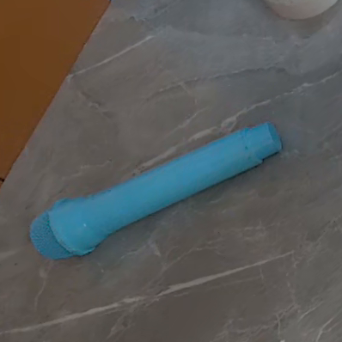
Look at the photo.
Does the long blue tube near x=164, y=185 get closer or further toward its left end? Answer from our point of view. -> Further
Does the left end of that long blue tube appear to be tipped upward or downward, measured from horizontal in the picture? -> Down
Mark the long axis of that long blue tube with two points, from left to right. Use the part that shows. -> x=34, y=245 and x=277, y=133
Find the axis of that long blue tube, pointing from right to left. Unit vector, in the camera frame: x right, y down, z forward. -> x=-0.82, y=0.40, z=0.41
